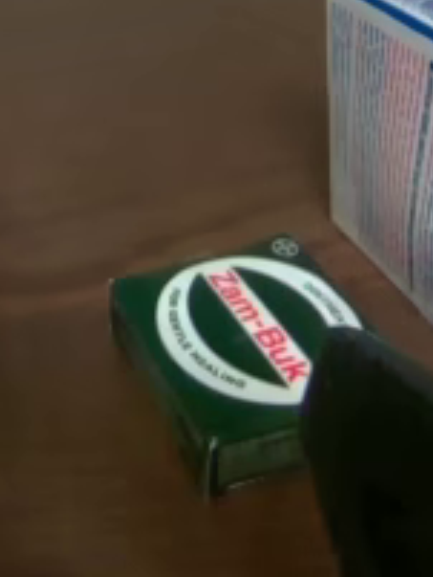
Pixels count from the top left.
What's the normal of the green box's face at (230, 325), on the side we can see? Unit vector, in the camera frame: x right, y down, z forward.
(0.04, -0.71, -0.70)
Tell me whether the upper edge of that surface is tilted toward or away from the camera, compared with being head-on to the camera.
away
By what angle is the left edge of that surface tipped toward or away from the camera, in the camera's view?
4° toward
